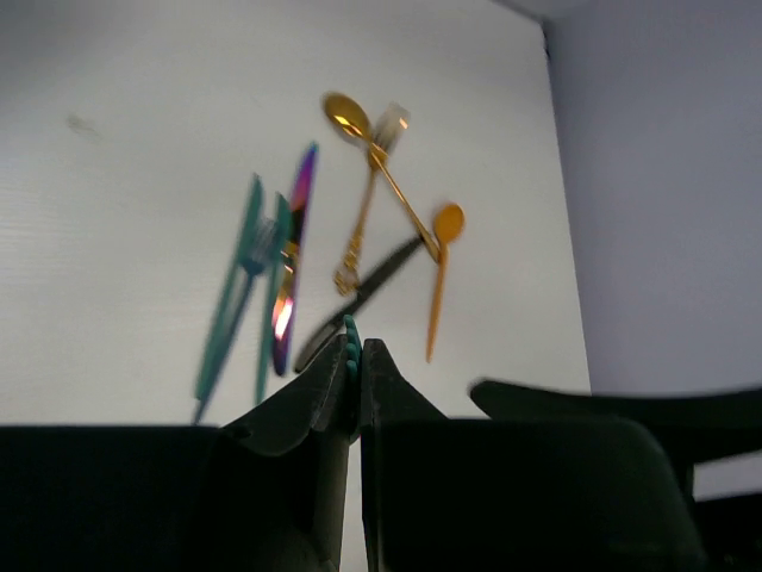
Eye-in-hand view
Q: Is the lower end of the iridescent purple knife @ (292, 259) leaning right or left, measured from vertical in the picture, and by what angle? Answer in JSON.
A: {"direction": "left", "degrees": 8}
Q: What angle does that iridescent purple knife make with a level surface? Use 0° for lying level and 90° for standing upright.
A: 0 degrees.
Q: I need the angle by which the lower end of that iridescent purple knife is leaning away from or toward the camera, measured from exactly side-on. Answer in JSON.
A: {"direction": "toward", "degrees": 16}
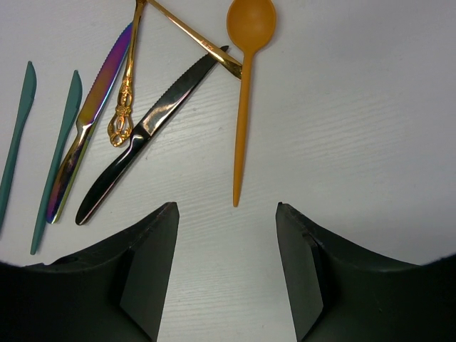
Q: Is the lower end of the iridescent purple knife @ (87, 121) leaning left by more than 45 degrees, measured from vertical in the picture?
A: No.
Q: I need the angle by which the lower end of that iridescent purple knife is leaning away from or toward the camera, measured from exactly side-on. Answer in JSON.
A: {"direction": "away", "degrees": 8}
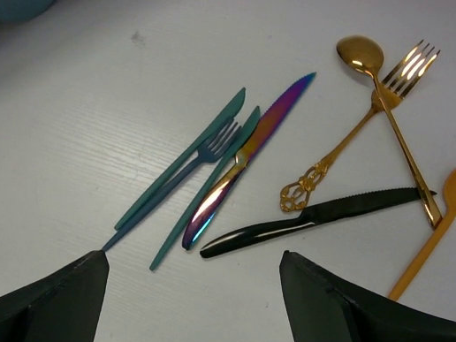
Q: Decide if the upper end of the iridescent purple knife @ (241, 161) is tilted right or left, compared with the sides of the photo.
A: Right.
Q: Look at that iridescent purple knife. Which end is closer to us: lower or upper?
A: The lower end.
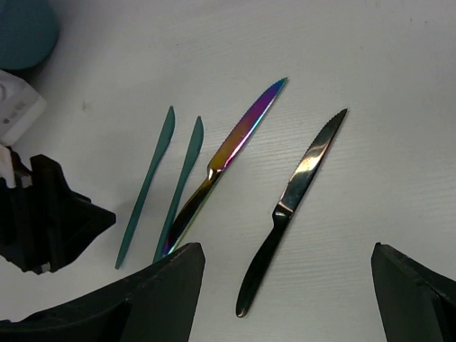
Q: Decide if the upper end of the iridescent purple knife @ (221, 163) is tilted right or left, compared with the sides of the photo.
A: Right.
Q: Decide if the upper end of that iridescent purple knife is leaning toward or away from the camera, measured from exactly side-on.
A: Toward.
